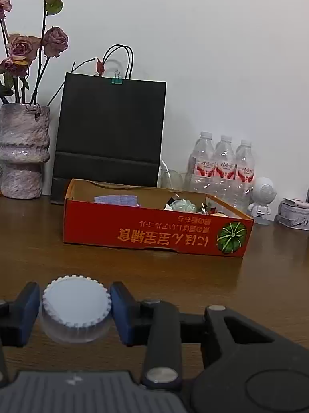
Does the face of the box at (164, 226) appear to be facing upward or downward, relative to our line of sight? Downward.
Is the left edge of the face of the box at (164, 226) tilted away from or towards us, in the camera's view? Towards us.
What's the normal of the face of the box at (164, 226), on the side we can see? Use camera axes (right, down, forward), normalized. (0.20, 0.29, -0.94)
